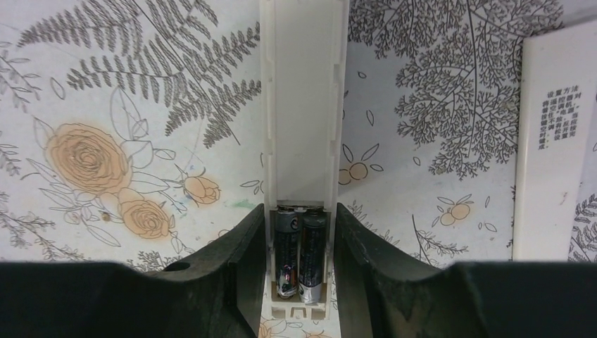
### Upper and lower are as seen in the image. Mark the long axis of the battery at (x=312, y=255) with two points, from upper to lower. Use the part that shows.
(x=314, y=210) and (x=310, y=303)

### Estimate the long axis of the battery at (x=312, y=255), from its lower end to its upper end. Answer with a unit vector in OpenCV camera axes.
x=0.03, y=-0.96, z=-0.28

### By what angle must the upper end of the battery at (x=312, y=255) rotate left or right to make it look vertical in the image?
Turn it 3 deg left

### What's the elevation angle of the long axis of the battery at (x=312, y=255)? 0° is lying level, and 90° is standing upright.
11 deg

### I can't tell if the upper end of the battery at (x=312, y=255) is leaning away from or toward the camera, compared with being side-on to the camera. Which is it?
Toward

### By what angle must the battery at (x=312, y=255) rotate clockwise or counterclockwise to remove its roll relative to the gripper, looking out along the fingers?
Turn it 3 deg counterclockwise

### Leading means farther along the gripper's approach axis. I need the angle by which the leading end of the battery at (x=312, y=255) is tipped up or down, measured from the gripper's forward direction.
56 deg up

